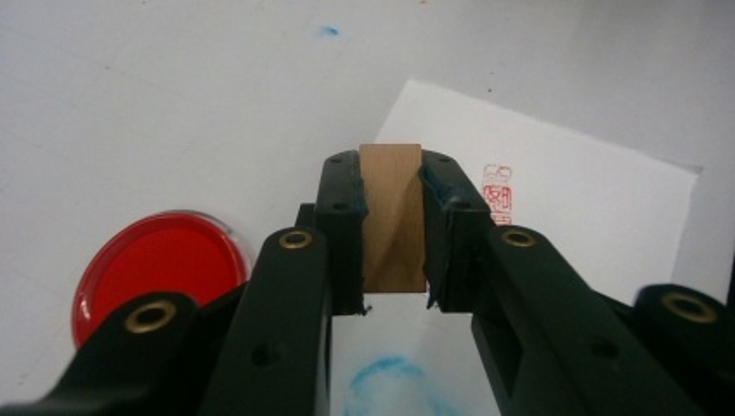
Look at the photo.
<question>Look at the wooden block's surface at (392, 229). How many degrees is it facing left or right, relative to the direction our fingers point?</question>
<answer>Right by 3 deg.</answer>
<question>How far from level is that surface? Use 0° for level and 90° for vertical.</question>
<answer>23 deg.</answer>
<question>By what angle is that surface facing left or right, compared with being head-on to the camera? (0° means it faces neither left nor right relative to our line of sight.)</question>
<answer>Right by 6 deg.</answer>
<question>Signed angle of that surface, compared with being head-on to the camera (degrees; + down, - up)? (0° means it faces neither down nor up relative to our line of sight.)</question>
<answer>5</answer>
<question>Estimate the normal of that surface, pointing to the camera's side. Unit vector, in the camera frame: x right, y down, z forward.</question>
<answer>x=0.04, y=0.03, z=-1.00</answer>
